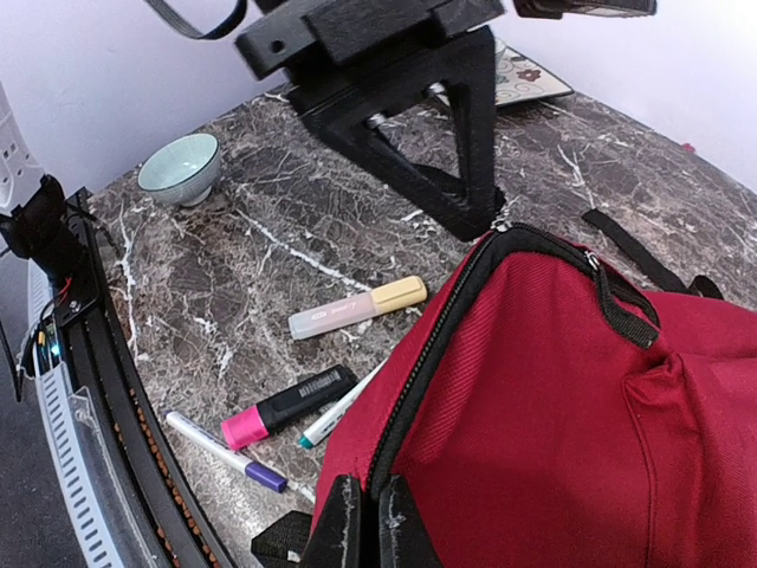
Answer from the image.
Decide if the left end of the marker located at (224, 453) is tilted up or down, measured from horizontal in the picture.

up

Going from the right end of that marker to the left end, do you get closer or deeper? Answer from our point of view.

deeper

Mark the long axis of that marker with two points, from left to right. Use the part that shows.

(166, 414) and (284, 488)

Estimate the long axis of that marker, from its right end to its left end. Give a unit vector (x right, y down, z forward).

x=-0.90, y=-0.28, z=0.34

